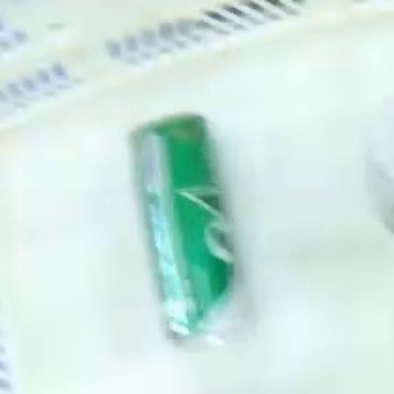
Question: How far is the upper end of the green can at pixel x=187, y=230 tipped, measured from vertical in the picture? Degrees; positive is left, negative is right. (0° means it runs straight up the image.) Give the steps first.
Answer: Ends: upper x=169, y=118; lower x=210, y=341
Result: 11

